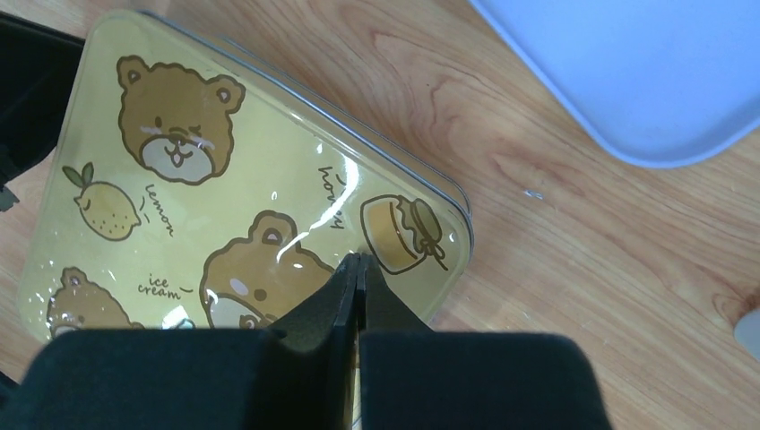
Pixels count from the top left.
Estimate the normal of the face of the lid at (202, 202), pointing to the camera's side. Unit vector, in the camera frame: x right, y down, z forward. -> (-0.20, 0.23, -0.95)
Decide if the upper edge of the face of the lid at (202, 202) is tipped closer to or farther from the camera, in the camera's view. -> closer to the camera
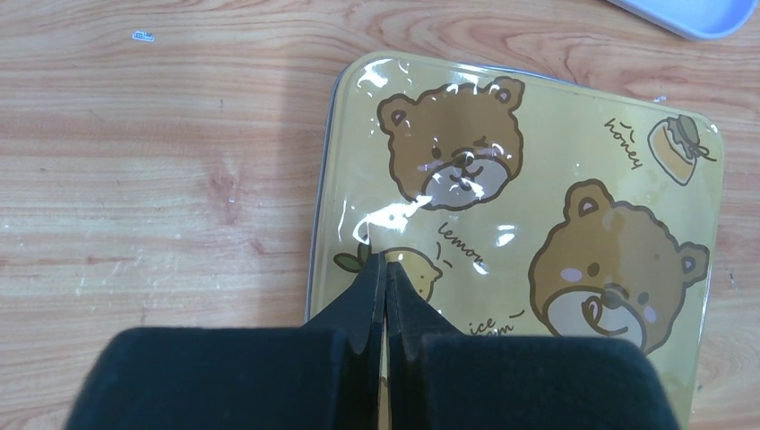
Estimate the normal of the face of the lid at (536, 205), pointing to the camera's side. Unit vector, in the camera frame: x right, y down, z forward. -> (0.14, 0.06, -0.99)
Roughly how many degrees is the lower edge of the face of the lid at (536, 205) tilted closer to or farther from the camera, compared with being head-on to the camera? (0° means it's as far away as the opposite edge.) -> farther from the camera by 3 degrees
